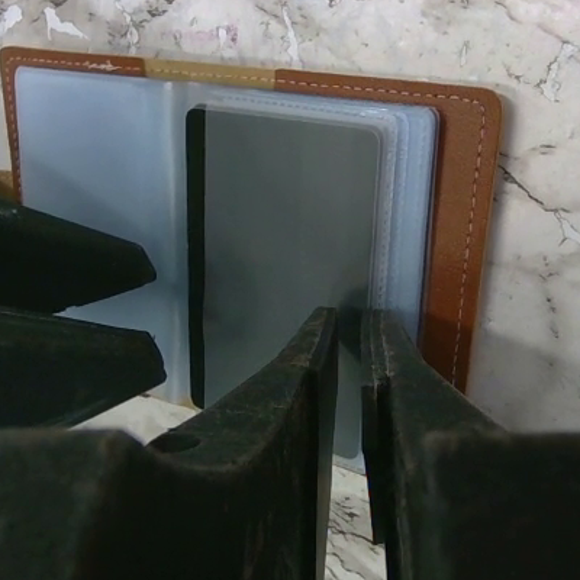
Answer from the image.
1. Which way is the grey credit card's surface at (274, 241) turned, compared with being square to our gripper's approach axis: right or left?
Left
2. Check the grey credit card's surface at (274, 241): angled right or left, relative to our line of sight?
Left
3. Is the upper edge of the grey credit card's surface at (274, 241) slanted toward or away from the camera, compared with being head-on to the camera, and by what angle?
Toward by 16 degrees
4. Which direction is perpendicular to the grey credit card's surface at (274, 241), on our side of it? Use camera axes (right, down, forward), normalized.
(-0.54, 0.29, -0.79)
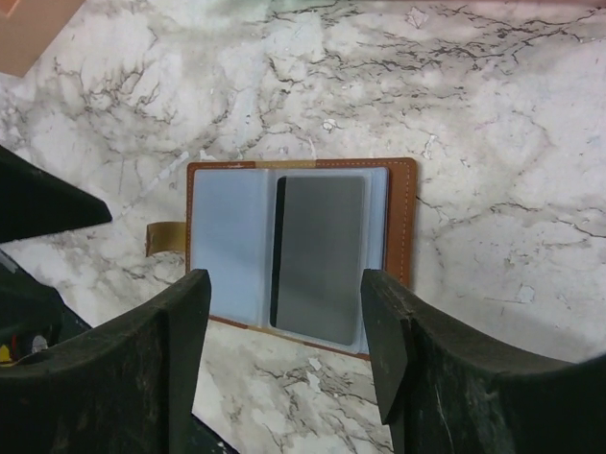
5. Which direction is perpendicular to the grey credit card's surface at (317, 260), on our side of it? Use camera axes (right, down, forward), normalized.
(-0.54, 0.02, -0.84)
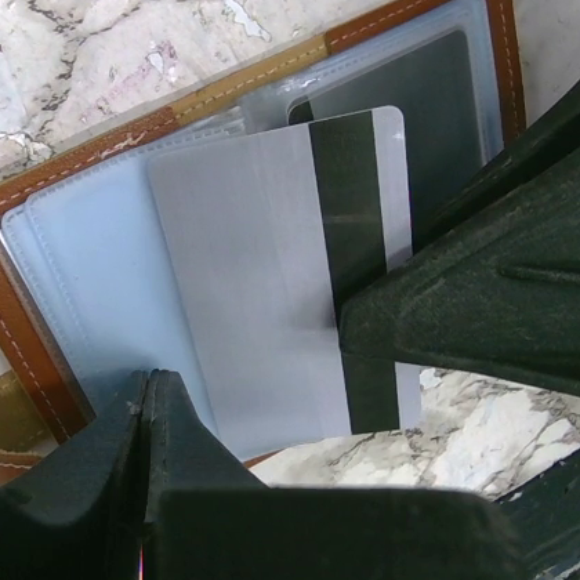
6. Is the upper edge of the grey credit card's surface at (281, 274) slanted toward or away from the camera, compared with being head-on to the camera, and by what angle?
Toward by 22 degrees
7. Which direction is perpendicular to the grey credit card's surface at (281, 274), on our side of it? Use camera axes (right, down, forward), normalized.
(0.06, 0.39, -0.92)
